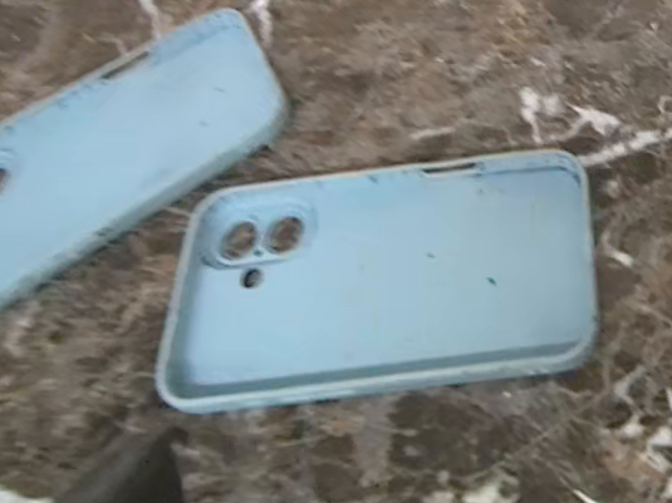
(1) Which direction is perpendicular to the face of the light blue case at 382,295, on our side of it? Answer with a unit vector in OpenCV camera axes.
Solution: x=-0.34, y=-0.43, z=-0.84
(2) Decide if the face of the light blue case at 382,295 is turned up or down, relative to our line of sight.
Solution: Up
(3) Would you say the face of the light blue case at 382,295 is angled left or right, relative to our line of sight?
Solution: Left
